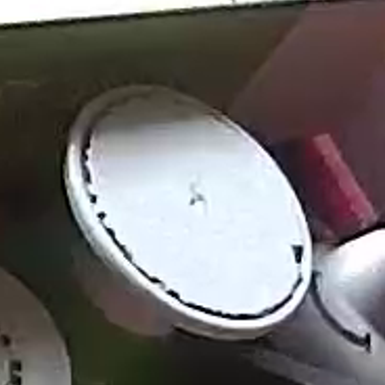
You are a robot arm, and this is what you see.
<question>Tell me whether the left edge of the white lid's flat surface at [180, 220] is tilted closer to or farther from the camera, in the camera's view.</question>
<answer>closer</answer>
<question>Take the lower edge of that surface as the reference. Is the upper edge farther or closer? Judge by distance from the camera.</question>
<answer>farther</answer>
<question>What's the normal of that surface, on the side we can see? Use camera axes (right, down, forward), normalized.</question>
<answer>(0.52, -0.59, -0.62)</answer>
